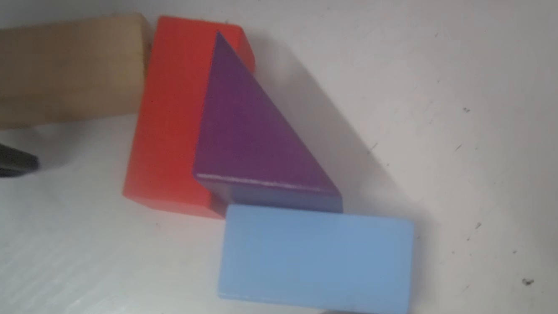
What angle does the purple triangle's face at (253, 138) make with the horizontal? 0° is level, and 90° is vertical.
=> 6°.
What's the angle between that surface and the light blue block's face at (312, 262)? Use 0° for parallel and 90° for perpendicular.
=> 5°.
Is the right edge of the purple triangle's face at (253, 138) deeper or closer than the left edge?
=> Closer.
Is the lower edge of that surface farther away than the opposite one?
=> No.
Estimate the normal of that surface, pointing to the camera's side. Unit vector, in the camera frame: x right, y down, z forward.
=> [-0.07, -0.49, -0.87]
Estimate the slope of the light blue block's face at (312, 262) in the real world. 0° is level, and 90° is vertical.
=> 1°.
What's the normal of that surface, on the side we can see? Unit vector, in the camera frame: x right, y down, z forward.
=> [-0.11, -0.42, -0.90]
